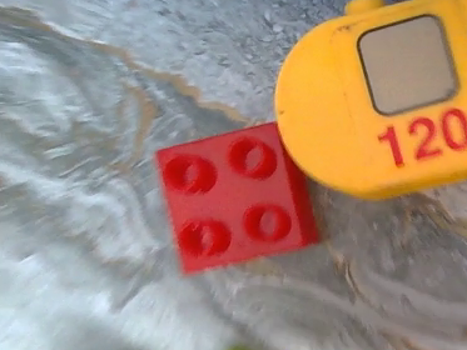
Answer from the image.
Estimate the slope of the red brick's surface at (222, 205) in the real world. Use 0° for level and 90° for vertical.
2 degrees.

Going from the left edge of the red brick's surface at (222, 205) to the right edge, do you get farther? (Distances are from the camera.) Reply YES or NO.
NO

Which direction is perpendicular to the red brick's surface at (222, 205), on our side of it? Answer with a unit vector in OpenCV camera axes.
[-0.32, -0.07, -0.94]

